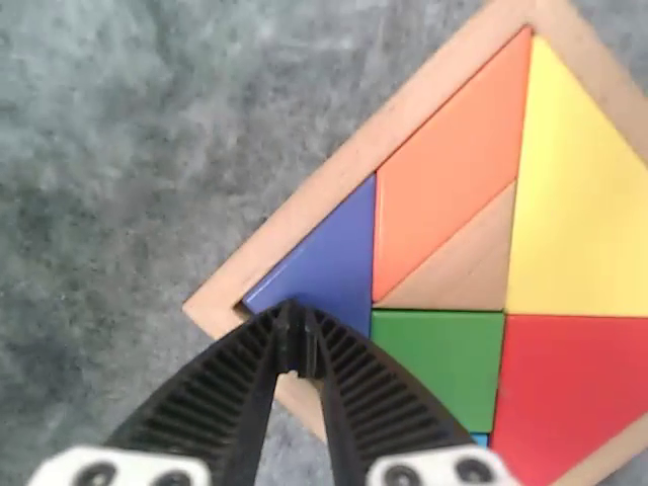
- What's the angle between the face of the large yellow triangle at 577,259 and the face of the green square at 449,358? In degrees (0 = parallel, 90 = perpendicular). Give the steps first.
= Normal (right, down, forward): [-0.02, 0.18, -0.98]
Other normal: [-0.04, 0.24, -0.97]
Result: 4°
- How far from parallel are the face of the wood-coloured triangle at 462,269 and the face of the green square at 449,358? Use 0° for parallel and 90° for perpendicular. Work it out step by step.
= Normal (right, down, forward): [-0.04, 0.22, -0.98]
Other normal: [-0.04, 0.24, -0.97]
Result: 1°
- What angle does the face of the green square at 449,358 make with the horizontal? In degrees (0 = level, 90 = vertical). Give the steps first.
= Normal (right, down, forward): [-0.04, 0.24, -0.97]
Up: [0.00, 0.23, -0.97]
Result: 3°
